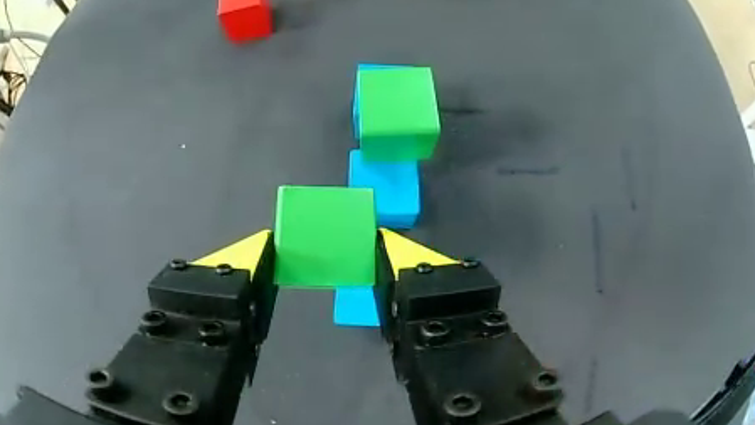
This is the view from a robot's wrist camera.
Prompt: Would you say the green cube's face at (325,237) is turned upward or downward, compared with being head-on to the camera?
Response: up

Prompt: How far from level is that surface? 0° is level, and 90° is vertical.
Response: 8°

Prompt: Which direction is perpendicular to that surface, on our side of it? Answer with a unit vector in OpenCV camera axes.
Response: (0.13, -0.21, -0.97)

